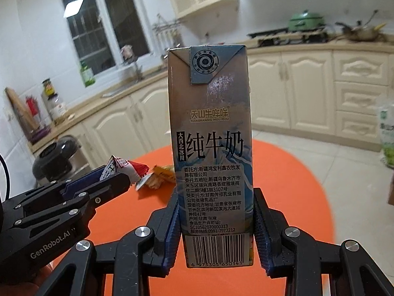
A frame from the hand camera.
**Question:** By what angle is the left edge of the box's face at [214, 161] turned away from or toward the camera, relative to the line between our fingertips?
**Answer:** 0°

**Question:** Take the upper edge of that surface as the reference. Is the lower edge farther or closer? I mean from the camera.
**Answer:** Farther

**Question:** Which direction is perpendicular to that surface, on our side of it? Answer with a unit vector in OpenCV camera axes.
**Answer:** [-0.09, 0.12, -0.99]

